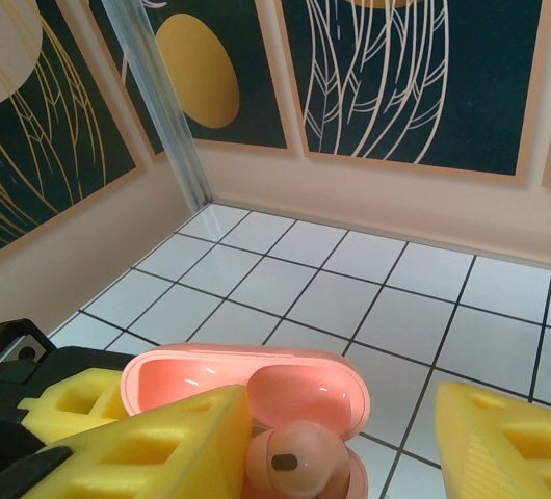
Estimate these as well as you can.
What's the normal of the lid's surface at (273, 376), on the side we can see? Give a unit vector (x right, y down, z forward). (-0.28, 0.27, -0.92)
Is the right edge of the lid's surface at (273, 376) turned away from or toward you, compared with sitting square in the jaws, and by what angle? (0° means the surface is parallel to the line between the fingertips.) toward me by 8°
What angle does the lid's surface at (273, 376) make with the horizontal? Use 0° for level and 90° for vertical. 66°
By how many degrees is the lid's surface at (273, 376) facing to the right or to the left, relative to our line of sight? to the left by 19°
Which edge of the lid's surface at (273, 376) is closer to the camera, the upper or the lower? the upper edge
